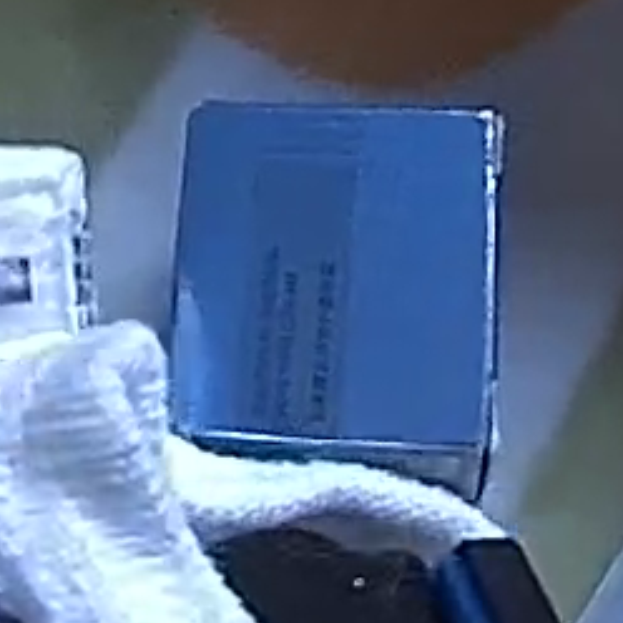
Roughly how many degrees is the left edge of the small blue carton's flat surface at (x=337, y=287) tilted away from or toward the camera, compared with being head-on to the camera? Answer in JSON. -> {"direction": "away", "degrees": 3}
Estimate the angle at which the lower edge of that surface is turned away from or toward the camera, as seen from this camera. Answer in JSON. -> {"direction": "toward", "degrees": 14}
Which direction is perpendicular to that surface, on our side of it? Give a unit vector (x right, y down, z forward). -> [-0.07, -0.22, -0.97]
